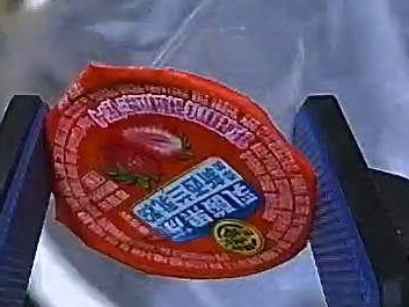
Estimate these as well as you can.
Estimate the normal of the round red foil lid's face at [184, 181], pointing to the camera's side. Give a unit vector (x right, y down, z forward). x=-0.16, y=0.62, z=-0.77
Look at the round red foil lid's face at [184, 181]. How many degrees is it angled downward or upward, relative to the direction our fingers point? Downward by 7°
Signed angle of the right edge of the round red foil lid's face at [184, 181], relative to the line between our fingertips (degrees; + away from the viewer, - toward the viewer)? -12
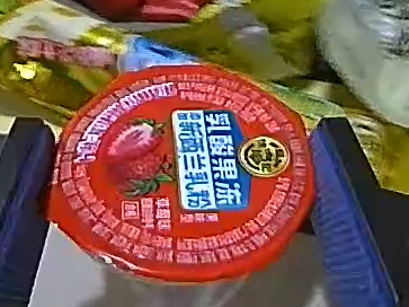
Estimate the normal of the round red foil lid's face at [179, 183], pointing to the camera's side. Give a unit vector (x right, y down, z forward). x=0.06, y=-0.56, z=-0.83
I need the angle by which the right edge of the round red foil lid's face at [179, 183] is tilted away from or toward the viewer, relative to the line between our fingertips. Away from the viewer by 1°
